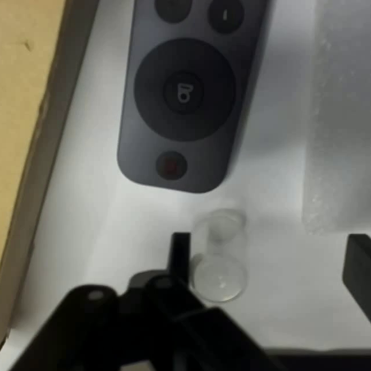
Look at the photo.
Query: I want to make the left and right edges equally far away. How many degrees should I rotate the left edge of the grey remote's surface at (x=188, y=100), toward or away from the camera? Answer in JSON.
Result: {"turn": "away", "degrees": 1}
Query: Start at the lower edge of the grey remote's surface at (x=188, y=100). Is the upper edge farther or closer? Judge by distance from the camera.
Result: Closer.
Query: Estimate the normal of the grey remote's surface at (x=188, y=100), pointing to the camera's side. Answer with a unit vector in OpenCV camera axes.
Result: [0.01, 0.40, -0.92]
